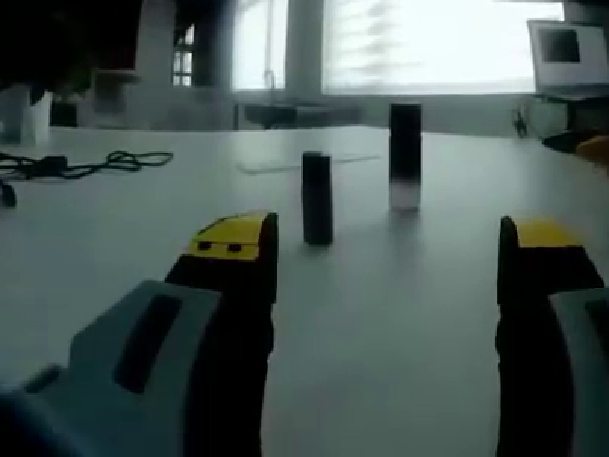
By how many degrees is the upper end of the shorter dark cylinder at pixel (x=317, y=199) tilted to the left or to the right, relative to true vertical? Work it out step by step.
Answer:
Ends: upper (x=316, y=153); lower (x=319, y=244)
Axis, lower to upper (right, down, forward): x=-0.03, y=-0.90, z=-0.43
Up: x=-0.05, y=-0.92, z=-0.39
Result: to the right by 1°
